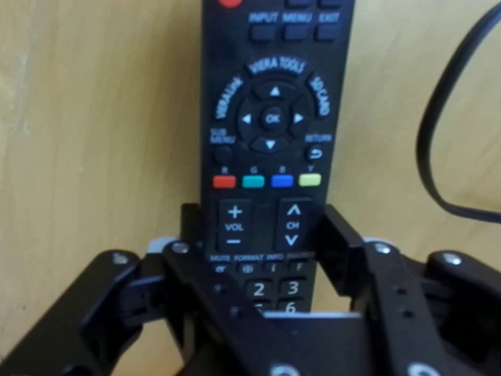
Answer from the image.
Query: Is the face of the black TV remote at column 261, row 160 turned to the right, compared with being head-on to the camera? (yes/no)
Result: Yes
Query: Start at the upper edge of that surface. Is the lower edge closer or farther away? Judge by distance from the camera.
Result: Farther away
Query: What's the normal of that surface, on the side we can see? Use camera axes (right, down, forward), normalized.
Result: x=0.21, y=0.36, z=-0.91
